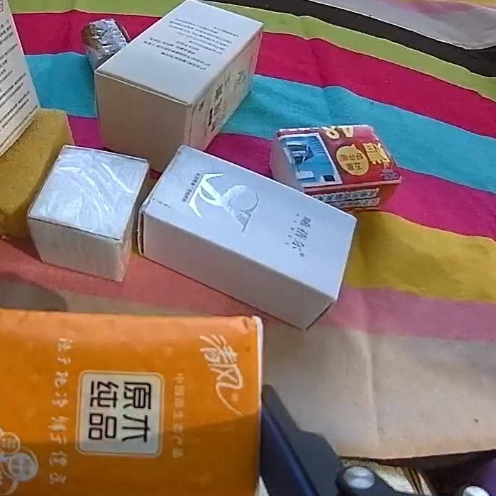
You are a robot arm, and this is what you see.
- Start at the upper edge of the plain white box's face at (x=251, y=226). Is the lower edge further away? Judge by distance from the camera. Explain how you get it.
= Normal (right, down, forward): (0.22, -0.48, -0.85)
Result: No
